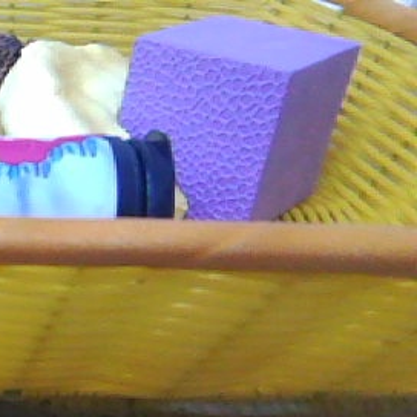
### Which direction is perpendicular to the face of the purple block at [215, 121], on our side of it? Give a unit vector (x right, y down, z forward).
x=-0.42, y=0.20, z=-0.88

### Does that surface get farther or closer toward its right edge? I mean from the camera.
Closer

